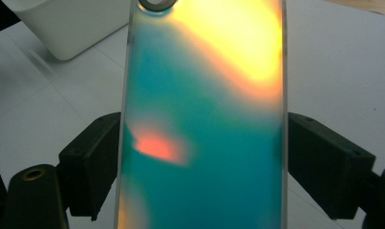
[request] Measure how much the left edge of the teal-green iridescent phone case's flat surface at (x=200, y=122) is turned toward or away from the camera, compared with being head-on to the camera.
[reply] Toward by 5°.
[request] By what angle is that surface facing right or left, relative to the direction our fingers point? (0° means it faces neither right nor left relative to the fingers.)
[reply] Left by 1°.
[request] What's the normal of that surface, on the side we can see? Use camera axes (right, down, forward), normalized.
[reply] (0.05, -0.09, -0.99)
